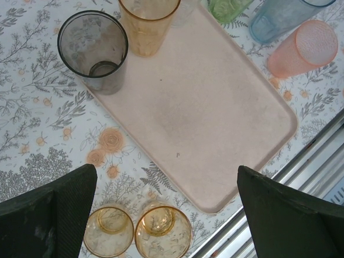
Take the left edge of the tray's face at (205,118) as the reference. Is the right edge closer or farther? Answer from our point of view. Farther.
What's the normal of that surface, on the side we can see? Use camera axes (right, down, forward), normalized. (0.17, -0.10, -0.98)
